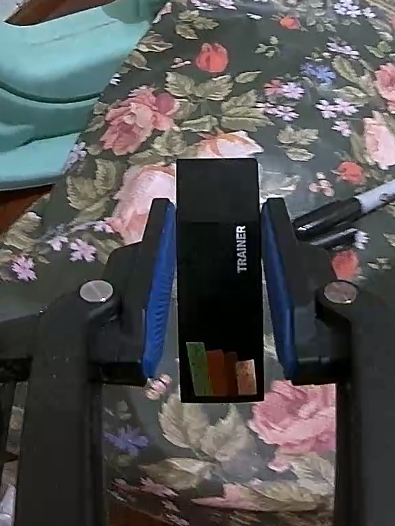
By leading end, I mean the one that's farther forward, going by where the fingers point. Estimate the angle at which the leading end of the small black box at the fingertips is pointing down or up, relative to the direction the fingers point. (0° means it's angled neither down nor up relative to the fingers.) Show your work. Ends: upper x=218, y=159; lower x=218, y=402
Axis, lower to upper (right, down, forward): x=0.02, y=-1.00, z=0.09
Fingers: x=0.04, y=-0.60, z=0.80
Result: 48° up
